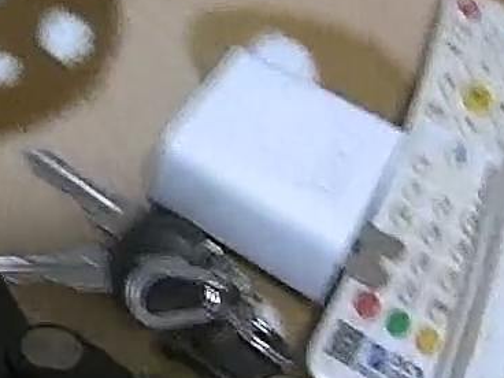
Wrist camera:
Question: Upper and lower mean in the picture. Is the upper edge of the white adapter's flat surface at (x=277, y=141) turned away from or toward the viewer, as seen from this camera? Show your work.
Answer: Normal (right, down, forward): (0.22, -0.62, -0.75)
Result: Away from the viewer

